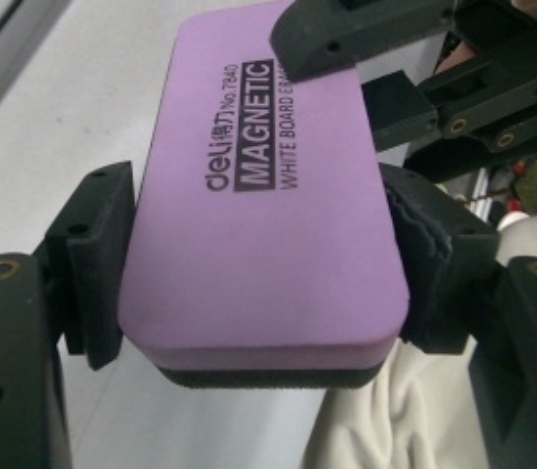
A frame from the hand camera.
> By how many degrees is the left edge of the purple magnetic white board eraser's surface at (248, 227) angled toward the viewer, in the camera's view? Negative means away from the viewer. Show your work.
Normal (right, down, forward): (-0.07, -0.50, -0.86)
Result: -7
